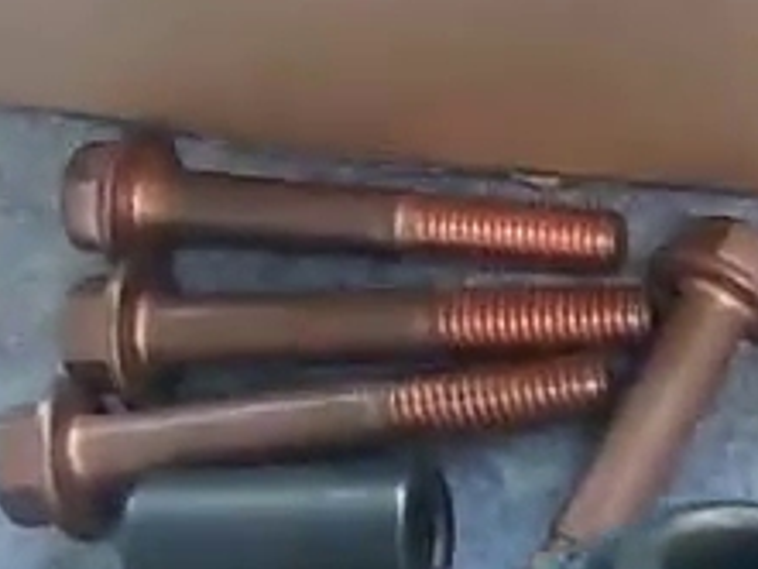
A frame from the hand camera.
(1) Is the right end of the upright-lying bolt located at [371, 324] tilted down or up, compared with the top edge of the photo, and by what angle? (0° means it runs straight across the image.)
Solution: 1° up.
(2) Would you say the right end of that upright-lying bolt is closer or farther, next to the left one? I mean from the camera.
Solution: Closer.
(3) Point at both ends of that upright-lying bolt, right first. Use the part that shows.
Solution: [650, 317] and [59, 331]
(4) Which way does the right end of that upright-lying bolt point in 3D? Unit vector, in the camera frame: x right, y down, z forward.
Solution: (0.96, -0.02, -0.27)
